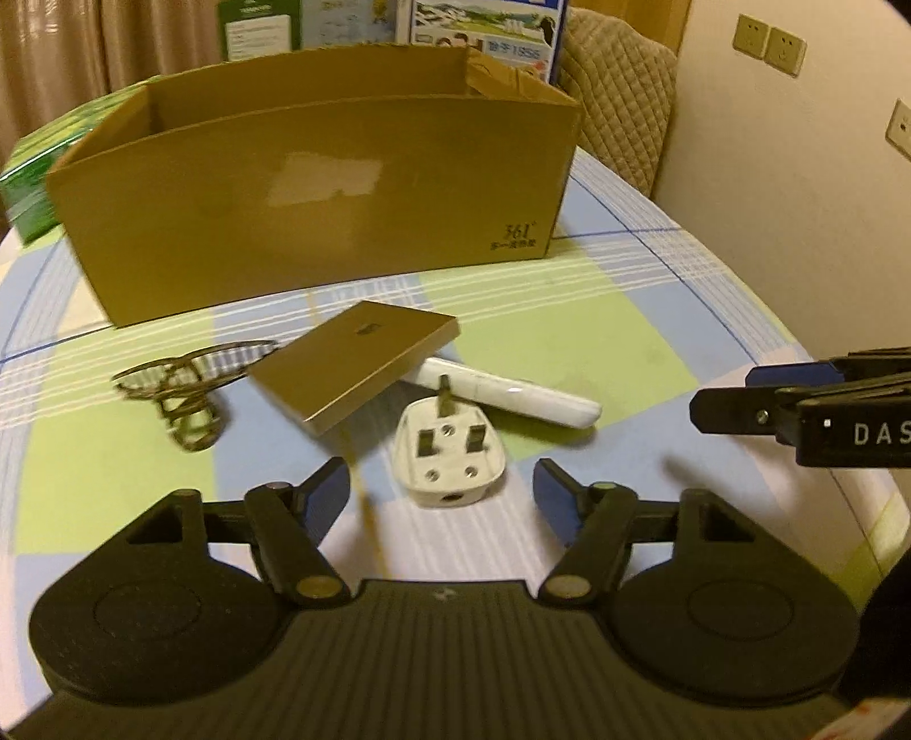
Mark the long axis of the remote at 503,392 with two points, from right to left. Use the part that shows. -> 598,421 and 407,362
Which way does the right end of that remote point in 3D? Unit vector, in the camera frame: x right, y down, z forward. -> x=0.95, y=0.29, z=-0.05
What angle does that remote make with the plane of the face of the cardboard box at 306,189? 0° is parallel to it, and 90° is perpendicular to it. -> 33 degrees
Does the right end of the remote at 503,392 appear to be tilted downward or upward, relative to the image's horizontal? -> down
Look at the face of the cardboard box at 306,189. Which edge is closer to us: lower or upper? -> upper
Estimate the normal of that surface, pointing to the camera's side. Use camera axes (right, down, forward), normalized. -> x=0.30, y=0.78, z=-0.54
